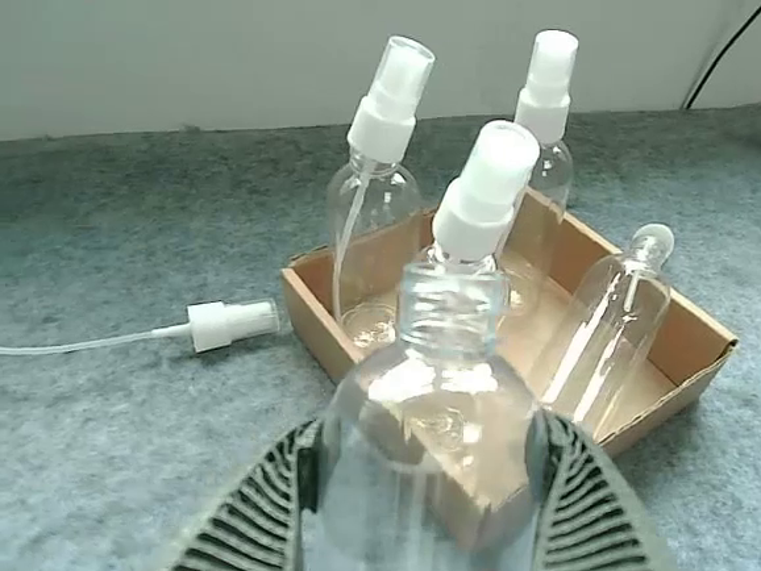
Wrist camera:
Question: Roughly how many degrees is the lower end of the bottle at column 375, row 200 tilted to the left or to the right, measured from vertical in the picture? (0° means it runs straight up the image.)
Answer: 9 degrees left

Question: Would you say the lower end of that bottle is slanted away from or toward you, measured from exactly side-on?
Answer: Away

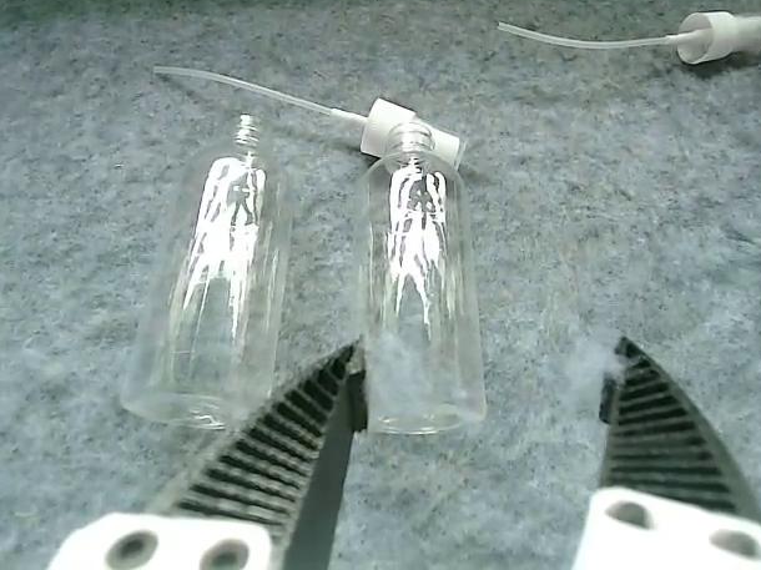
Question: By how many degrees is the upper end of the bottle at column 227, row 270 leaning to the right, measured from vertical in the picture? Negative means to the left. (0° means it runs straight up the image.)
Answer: 9

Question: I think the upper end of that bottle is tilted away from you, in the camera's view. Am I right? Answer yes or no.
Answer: Yes

